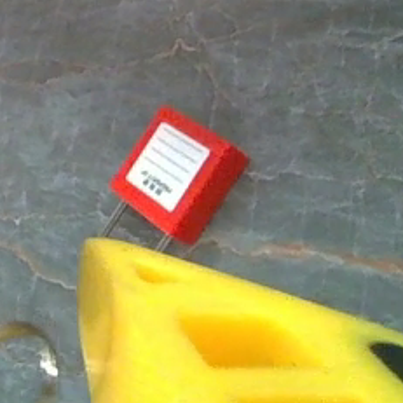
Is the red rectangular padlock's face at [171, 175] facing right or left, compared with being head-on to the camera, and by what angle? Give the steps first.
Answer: Normal (right, down, forward): x=-0.42, y=-0.24, z=-0.88
Result: 28 degrees left.
